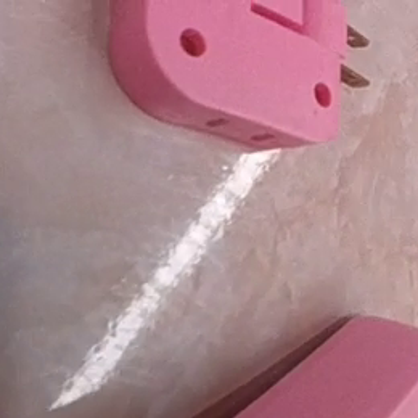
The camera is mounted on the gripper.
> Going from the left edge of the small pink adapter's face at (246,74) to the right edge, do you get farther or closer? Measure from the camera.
farther
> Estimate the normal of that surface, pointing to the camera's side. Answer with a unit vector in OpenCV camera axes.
(0.59, -0.02, -0.81)
